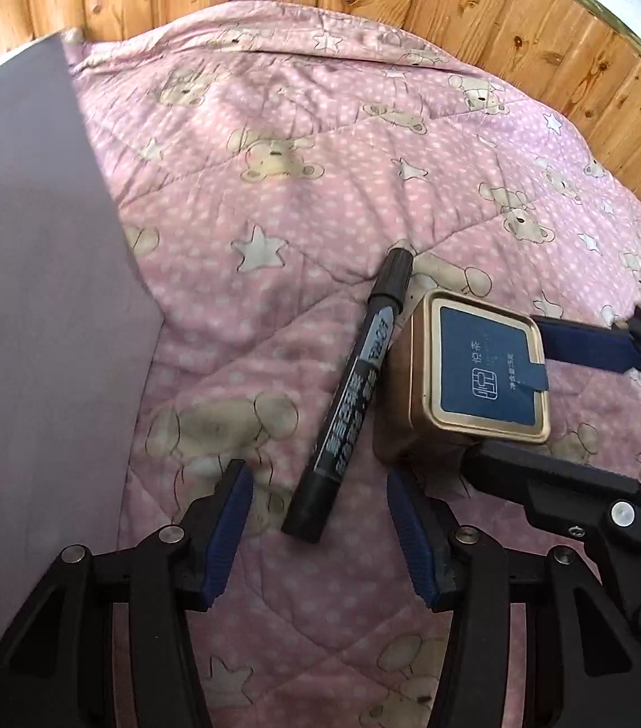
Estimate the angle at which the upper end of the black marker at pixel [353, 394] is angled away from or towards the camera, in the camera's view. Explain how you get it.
Ends: upper [404, 249]; lower [297, 538]
Axis, lower to upper (right, down, forward): x=0.36, y=-0.82, z=0.45
Result: away from the camera by 30°
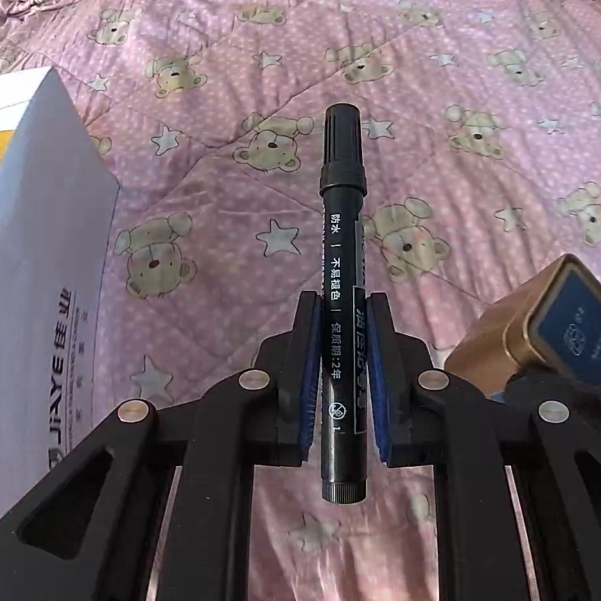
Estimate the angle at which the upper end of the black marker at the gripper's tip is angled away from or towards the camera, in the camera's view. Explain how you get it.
Ends: upper [343, 103]; lower [345, 503]
Axis, lower to upper (right, down, forward): x=0.02, y=-0.99, z=0.14
Result: away from the camera by 9°
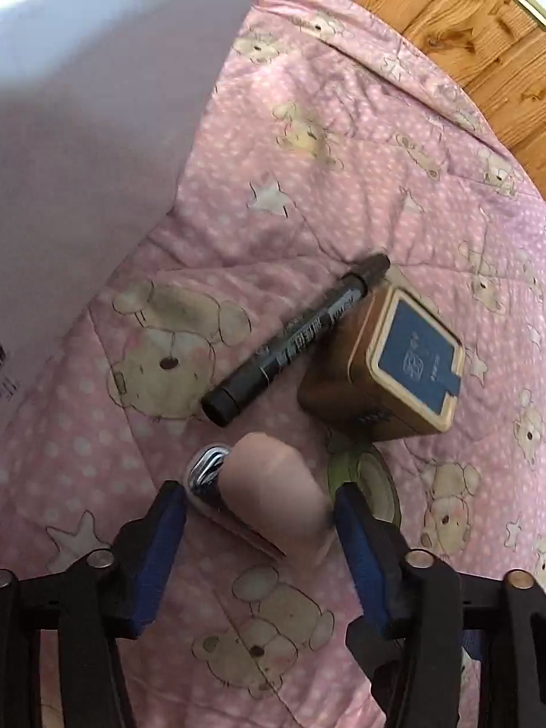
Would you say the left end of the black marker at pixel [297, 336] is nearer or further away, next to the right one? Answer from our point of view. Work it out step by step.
Ends: left [208, 419]; right [386, 256]
Axis, right to left (right, down, forward): x=-0.62, y=0.58, z=-0.52
Result: nearer
